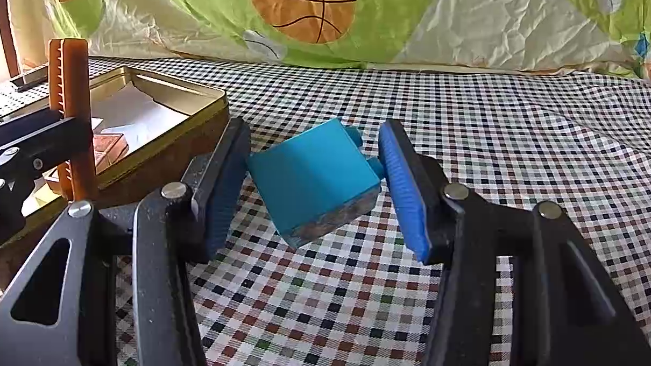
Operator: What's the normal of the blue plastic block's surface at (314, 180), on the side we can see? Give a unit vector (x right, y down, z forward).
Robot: (0.01, -0.37, -0.93)
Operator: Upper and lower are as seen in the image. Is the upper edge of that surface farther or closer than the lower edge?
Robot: farther
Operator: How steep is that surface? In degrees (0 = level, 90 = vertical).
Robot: 27°
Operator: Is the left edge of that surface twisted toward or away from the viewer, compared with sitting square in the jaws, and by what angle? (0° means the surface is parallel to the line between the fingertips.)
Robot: 1° away from the viewer
